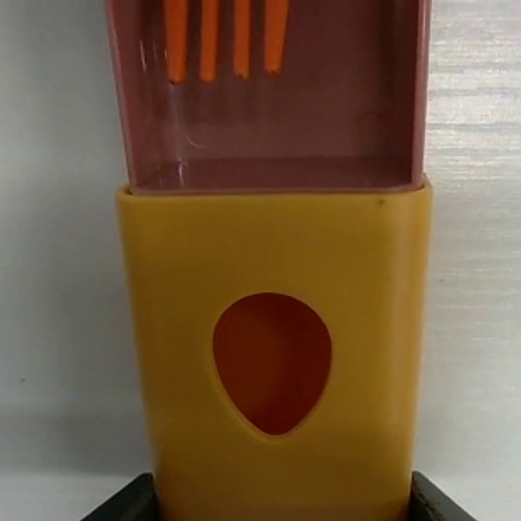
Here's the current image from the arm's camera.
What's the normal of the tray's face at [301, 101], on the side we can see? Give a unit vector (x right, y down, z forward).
x=-0.06, y=0.12, z=-0.99

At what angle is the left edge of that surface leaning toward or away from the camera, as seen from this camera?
0°

